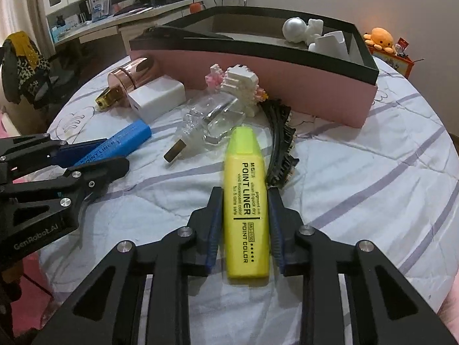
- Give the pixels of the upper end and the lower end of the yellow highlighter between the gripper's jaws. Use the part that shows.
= (242, 125) and (248, 283)
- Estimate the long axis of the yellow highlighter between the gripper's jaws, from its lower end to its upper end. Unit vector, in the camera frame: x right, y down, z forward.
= (0.01, -0.85, 0.53)
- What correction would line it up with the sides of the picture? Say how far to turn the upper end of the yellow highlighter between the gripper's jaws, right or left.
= turn it 2 degrees right
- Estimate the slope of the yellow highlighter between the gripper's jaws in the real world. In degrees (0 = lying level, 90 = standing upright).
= 5 degrees
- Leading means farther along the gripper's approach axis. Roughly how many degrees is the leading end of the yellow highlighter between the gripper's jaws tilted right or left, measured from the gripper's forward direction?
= 2 degrees left
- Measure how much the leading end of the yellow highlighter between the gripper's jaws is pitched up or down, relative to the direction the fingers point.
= 35 degrees up
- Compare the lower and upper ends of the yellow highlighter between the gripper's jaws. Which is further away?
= the upper end
